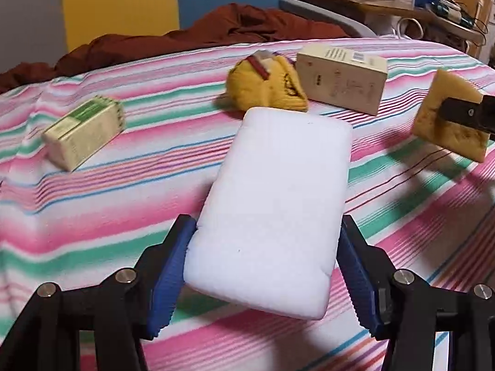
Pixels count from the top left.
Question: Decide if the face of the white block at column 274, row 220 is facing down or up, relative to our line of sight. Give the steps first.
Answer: Normal (right, down, forward): (-0.06, -0.53, -0.84)
Result: up

